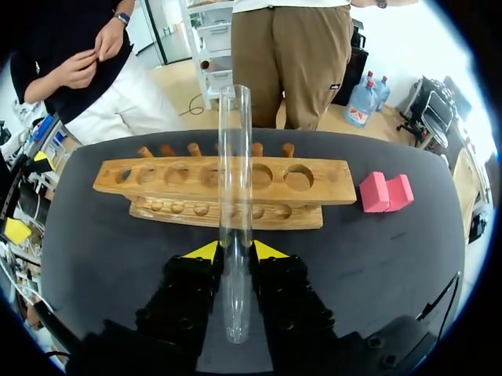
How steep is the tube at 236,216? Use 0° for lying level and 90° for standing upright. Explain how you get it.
Ends: upper 236,85; lower 237,343
Axis, lower to upper (right, down, forward): (-0.01, -1.00, 0.05)
Up: (-0.01, -0.44, -0.90)
Result: 23°.
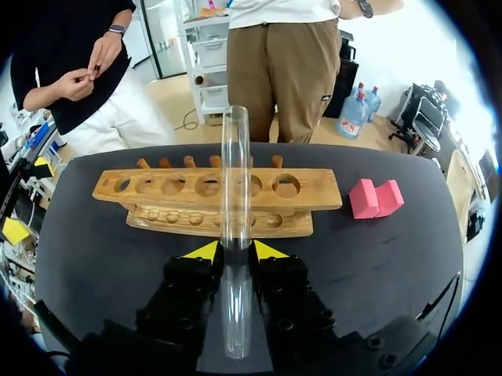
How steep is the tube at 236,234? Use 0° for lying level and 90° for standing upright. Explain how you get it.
Ends: lower 241,358; upper 235,106
Axis, upper to lower (right, down, forward): (0.03, 0.98, -0.18)
Up: (0.01, -0.52, -0.86)
Result: 21°.
